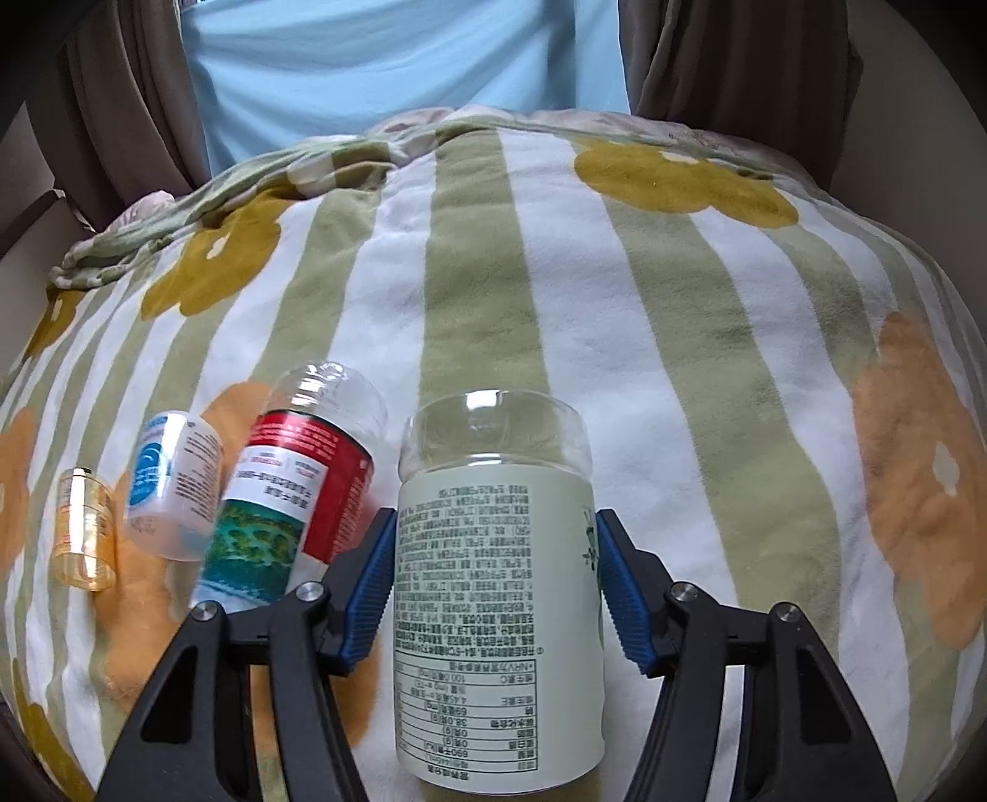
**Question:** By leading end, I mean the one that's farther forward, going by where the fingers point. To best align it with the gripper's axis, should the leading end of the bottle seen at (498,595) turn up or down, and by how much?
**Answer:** turn it down by 48 degrees

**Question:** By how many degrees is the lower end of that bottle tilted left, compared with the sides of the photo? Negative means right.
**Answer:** 0

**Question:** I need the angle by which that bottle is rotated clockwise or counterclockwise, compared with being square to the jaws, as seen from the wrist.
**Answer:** clockwise by 1 degree

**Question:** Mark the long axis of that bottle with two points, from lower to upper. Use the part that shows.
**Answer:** (496,794) and (499,389)

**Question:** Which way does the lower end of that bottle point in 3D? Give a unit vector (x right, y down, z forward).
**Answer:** [-0.01, 0.86, -0.51]

